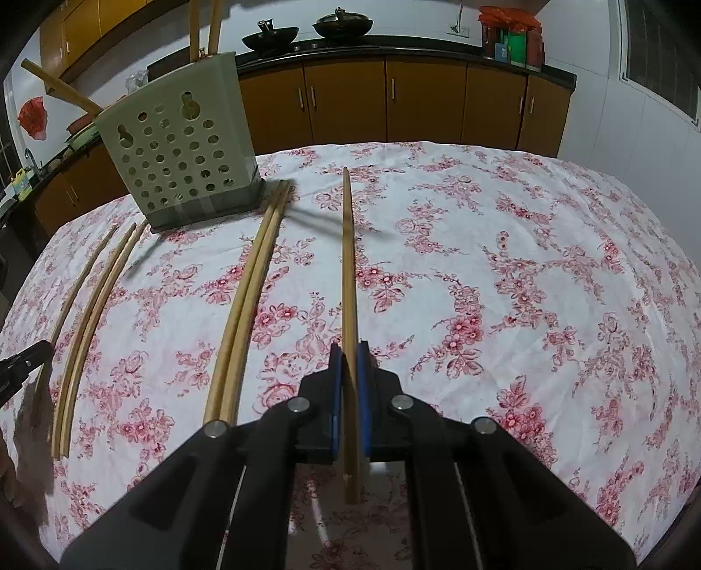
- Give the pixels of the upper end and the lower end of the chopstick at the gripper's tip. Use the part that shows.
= <347, 167> and <351, 504>
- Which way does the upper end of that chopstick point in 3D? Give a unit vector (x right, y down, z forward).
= [-0.01, -0.76, 0.65]
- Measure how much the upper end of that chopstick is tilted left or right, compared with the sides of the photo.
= left by 1 degree
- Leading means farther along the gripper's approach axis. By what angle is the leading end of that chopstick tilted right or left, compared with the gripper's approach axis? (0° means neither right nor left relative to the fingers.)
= left by 1 degree
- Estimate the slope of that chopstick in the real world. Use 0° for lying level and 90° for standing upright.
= 0 degrees
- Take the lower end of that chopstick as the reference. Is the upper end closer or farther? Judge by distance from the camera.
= farther
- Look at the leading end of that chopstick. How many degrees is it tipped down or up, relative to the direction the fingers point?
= up by 35 degrees
